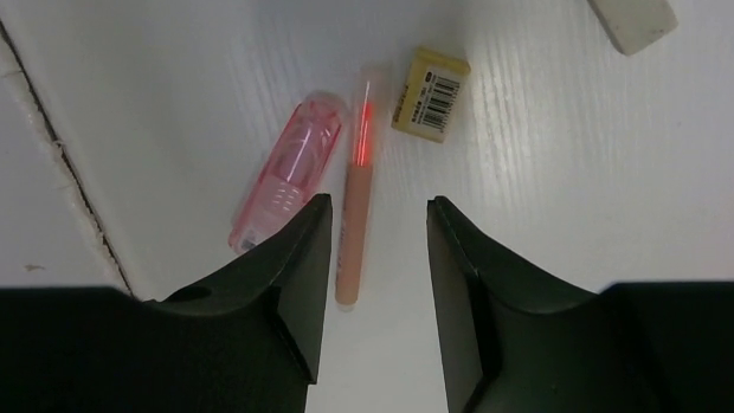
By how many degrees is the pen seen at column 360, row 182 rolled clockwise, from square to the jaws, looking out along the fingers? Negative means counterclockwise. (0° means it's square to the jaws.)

9

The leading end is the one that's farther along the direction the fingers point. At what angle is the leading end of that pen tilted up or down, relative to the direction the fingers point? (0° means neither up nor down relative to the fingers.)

61 degrees up.

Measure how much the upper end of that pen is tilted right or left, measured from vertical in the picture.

8 degrees right.

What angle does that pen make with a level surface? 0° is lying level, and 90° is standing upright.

2 degrees.

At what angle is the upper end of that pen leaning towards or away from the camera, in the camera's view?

28 degrees towards the camera.

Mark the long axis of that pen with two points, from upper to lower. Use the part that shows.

column 375, row 65 and column 343, row 305

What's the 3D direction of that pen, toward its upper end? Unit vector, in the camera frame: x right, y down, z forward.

x=0.12, y=-0.87, z=-0.48

